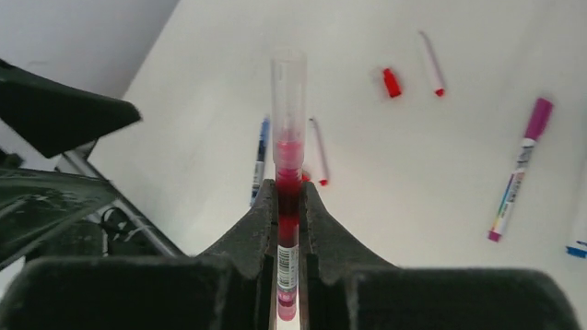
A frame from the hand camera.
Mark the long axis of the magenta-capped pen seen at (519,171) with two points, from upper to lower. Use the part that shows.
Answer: (545,98) and (493,241)
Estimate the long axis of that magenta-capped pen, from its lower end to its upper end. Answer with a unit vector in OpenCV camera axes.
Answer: x=0.40, y=-0.92, z=0.04
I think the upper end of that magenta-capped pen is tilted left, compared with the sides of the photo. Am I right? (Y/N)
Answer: N
